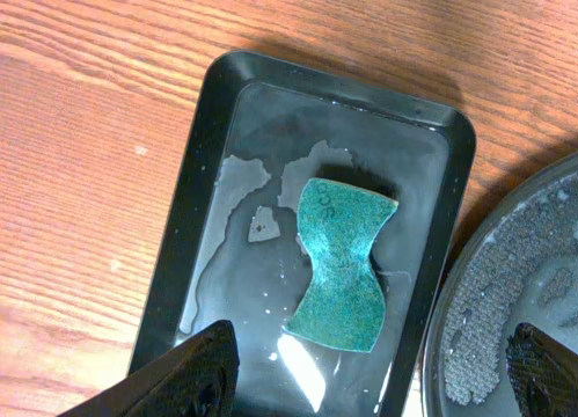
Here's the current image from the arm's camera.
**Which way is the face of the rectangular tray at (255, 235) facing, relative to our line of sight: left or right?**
left

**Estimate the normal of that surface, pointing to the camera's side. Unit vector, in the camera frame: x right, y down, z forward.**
[-0.20, 0.01, -0.98]

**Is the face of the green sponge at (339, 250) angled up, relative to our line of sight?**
nope

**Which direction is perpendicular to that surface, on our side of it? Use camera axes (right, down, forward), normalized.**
[-0.13, 0.11, -0.98]

